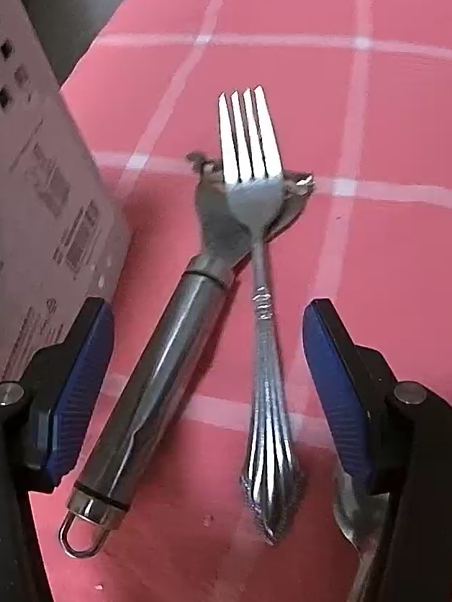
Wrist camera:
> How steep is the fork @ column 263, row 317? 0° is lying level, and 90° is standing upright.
1 degree.
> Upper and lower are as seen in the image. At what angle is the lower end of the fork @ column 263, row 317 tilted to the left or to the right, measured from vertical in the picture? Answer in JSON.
{"direction": "right", "degrees": 4}
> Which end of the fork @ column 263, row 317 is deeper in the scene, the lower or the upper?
The upper end.
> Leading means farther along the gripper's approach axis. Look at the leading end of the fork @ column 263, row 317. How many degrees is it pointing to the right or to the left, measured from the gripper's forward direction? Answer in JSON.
{"direction": "none", "degrees": 0}
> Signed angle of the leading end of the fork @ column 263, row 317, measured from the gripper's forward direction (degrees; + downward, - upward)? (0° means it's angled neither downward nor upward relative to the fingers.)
-35
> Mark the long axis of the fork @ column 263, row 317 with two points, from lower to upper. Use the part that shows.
column 273, row 543 and column 244, row 88
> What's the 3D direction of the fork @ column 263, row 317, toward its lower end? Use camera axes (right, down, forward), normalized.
[0.02, 0.90, -0.43]
